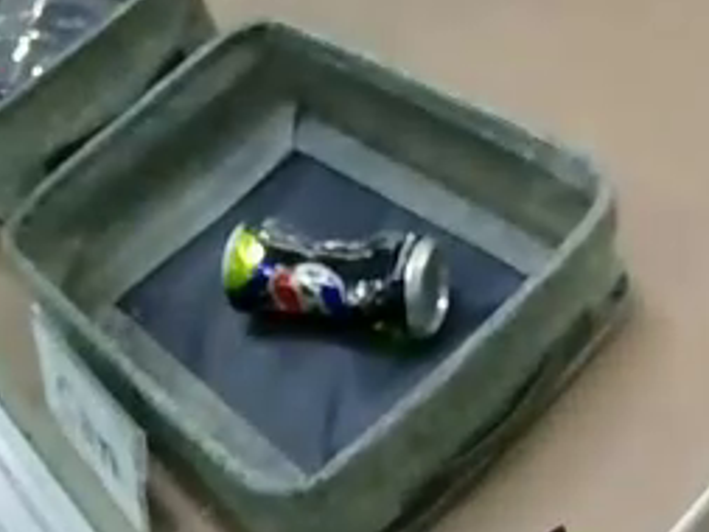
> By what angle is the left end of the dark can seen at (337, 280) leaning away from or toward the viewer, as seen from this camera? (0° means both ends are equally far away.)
away from the viewer by 23°
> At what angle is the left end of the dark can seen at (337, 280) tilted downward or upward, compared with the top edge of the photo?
upward by 6°
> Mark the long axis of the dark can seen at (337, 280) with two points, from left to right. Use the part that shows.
(224, 268) and (451, 292)
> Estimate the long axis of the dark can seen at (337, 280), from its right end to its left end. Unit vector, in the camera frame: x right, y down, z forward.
(-0.93, -0.09, 0.37)
